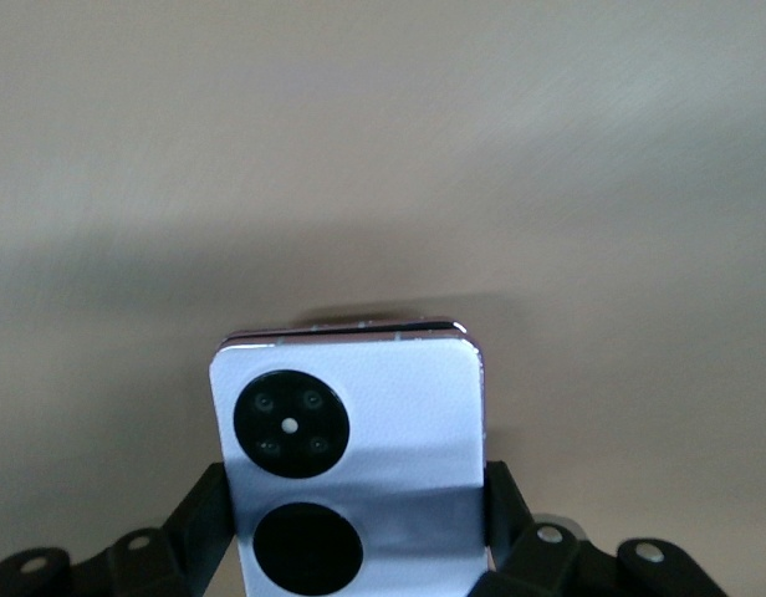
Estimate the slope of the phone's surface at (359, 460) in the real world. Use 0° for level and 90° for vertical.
1 deg
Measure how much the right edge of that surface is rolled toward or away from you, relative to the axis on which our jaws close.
toward by 2 deg
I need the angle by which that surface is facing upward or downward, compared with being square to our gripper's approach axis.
down by 5 deg
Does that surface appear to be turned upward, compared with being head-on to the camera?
no
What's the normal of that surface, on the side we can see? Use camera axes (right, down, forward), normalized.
x=-0.03, y=0.19, z=-0.98
